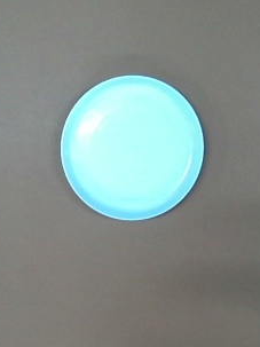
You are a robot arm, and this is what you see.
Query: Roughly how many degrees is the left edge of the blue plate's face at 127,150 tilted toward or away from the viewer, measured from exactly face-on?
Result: Away by 2°.
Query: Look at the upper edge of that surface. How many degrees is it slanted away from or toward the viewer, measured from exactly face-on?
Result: Toward by 1°.
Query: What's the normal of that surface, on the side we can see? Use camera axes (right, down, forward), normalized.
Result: [-0.03, 0.07, -1.00]
